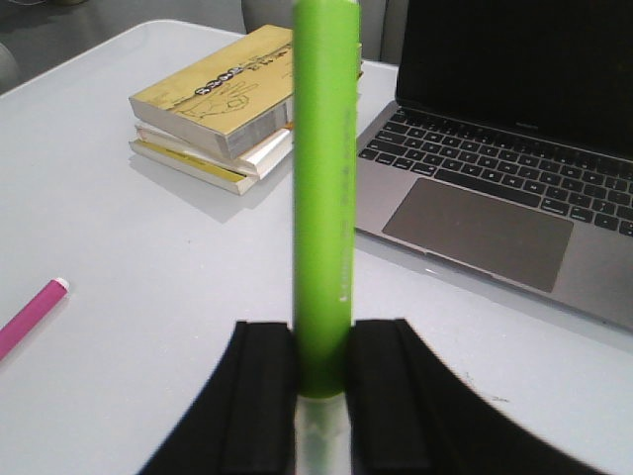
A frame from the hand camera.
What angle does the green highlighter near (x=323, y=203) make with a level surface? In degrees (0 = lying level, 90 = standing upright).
60 degrees
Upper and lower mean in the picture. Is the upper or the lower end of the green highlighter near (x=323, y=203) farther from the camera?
the lower end
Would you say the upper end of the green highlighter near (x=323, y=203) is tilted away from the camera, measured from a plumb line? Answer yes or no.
yes
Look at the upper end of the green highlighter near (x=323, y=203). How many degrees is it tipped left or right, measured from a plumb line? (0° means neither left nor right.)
right by 8 degrees
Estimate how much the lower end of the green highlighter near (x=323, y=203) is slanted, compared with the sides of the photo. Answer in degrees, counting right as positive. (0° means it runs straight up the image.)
-2
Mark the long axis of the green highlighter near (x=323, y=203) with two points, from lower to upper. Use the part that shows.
(x=318, y=397) and (x=329, y=0)
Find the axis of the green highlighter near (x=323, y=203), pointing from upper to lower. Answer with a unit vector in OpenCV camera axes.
(-0.02, 0.96, 0.29)
